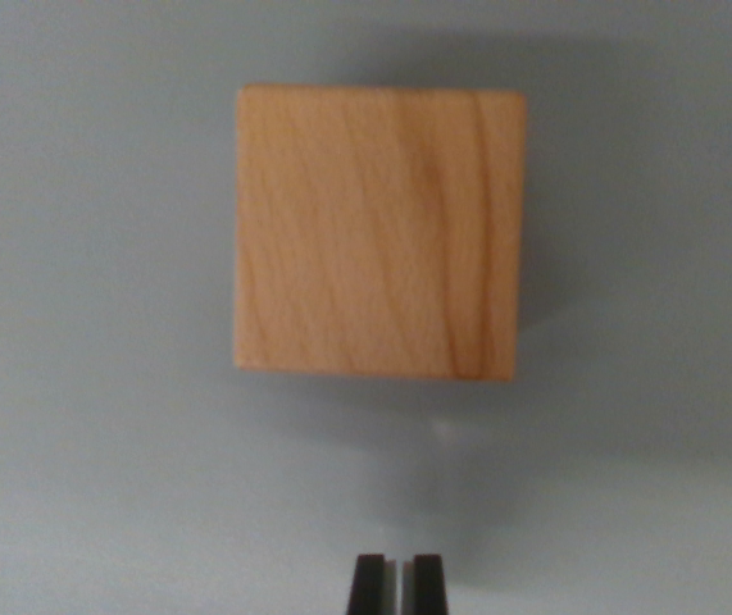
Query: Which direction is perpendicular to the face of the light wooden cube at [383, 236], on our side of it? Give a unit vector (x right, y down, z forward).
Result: (-0.07, 0.06, -1.00)
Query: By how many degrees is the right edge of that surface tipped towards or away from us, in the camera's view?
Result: towards us by 2°
